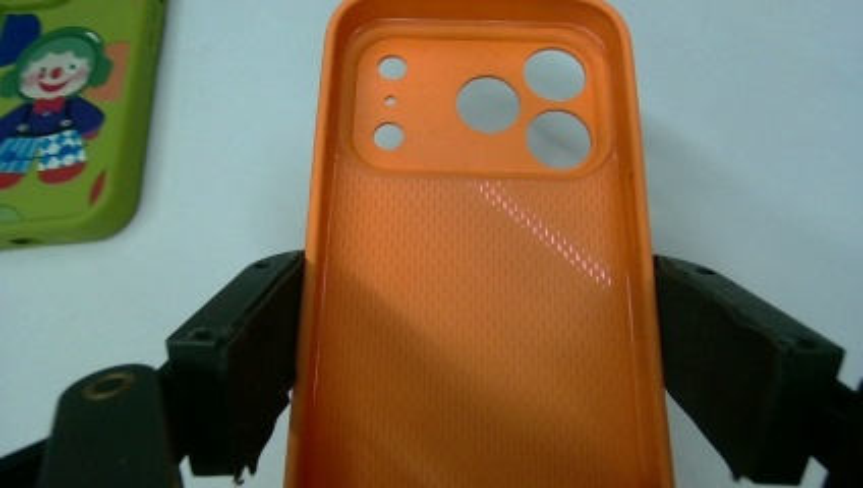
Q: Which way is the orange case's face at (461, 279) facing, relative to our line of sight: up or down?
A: up
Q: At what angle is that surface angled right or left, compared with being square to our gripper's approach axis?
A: 0°
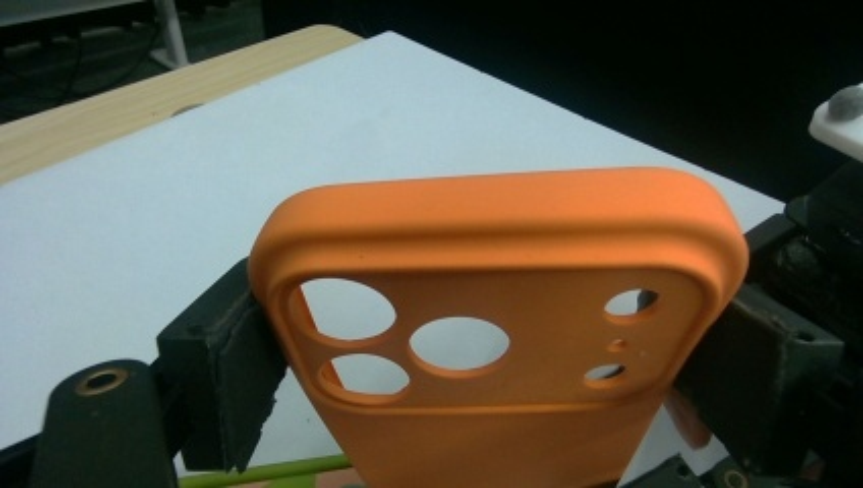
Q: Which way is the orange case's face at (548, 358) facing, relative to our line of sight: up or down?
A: down
